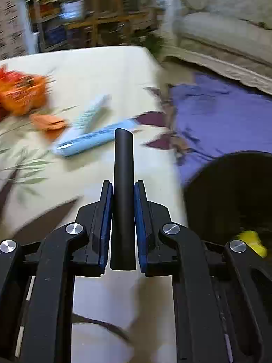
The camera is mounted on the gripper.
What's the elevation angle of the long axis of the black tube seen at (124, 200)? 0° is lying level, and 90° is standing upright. 9°
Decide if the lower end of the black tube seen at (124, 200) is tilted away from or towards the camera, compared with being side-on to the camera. Towards the camera
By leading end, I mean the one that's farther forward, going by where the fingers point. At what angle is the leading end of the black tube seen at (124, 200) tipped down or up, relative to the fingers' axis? 37° up
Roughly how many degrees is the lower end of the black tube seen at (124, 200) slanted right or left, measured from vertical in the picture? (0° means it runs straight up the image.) 1° left
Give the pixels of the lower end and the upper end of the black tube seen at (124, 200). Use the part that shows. (122, 270) and (125, 129)
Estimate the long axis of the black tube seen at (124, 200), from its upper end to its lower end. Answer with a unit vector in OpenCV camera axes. x=0.01, y=0.90, z=-0.44
